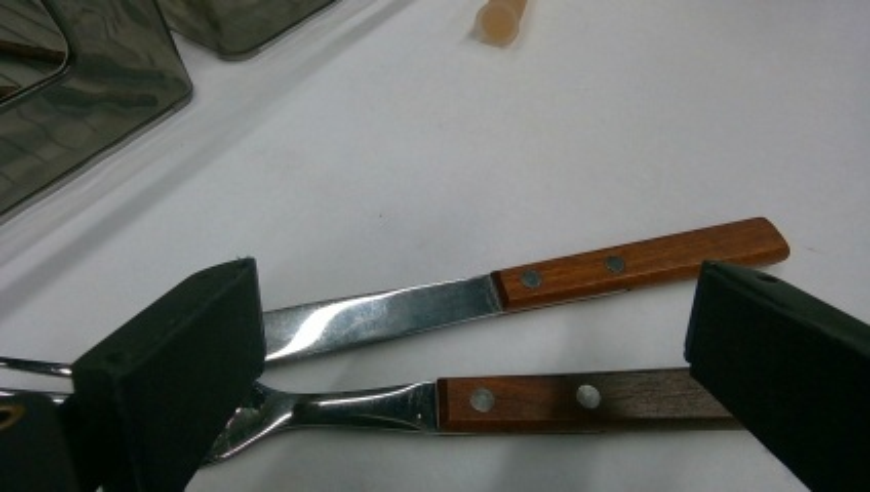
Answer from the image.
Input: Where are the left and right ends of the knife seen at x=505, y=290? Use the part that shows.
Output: x=264, y=339 and x=783, y=232
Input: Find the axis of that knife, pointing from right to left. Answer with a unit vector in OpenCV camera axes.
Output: (-0.98, 0.19, -0.10)
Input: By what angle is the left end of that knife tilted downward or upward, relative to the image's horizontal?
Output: 12° downward
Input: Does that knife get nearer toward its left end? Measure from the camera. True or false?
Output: True
